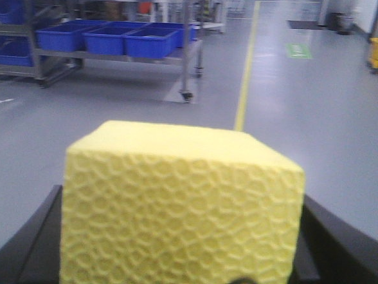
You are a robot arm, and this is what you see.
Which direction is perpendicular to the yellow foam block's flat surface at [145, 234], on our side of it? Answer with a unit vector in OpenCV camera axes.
[0.00, 0.20, -0.98]
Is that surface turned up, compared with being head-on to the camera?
no
